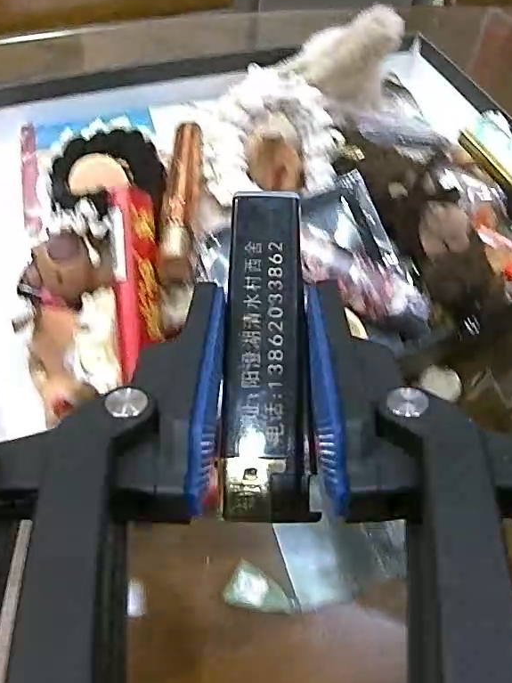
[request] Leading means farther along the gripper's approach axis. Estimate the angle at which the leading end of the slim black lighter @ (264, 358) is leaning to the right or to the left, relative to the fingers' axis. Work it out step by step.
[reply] Ends: upper (267, 191); lower (261, 522)
Axis, lower to upper (right, down, forward): x=0.03, y=-0.90, z=0.45
Fingers: x=0.01, y=-0.57, z=0.82
Result: to the right by 1 degree
